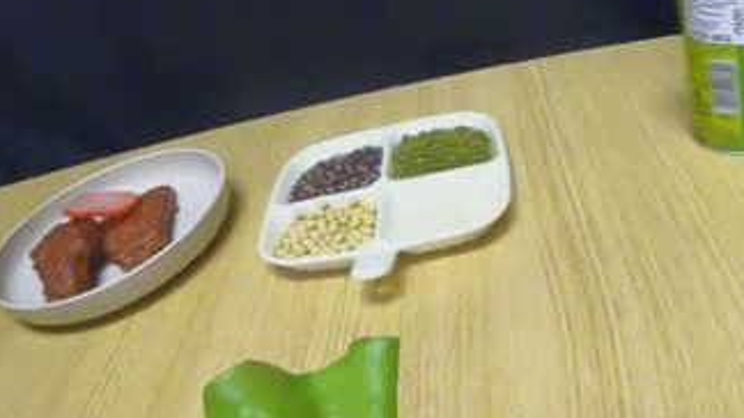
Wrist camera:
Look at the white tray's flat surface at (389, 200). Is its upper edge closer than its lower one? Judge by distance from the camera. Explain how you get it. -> Normal (right, down, forward): [-0.31, -0.79, -0.53]
Result: No
